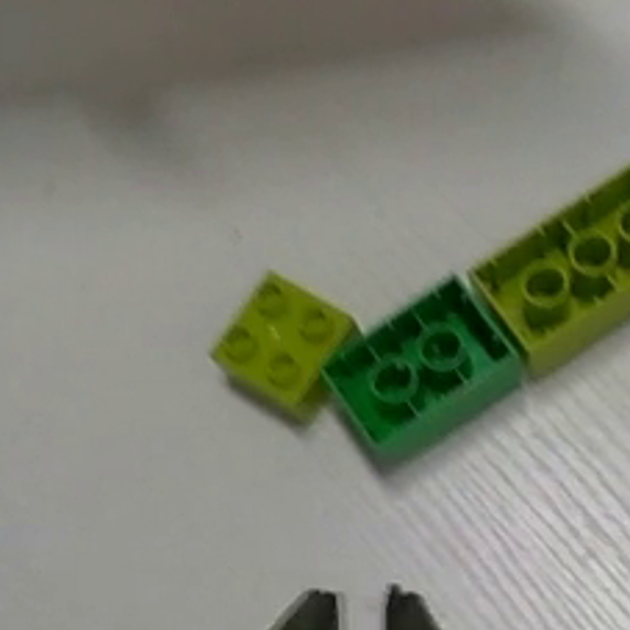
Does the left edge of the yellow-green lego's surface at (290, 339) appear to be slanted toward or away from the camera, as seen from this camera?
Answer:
away
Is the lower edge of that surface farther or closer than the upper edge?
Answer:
closer
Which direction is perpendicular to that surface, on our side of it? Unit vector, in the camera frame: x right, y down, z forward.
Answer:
(-0.28, -0.40, -0.87)
